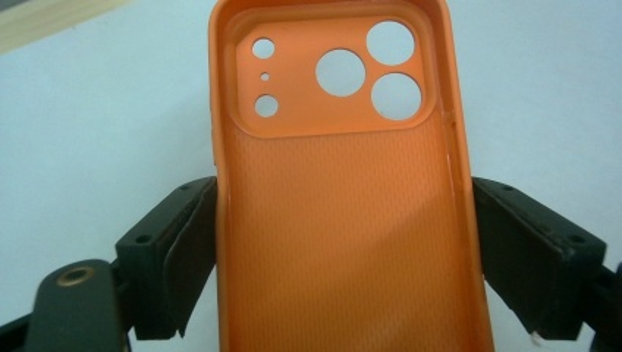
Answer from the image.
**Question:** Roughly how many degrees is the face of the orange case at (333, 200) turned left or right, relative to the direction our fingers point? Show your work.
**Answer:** Normal (right, down, forward): (-0.01, -0.13, -0.99)
Fingers: (0.00, -0.32, 0.95)
Result: 0°

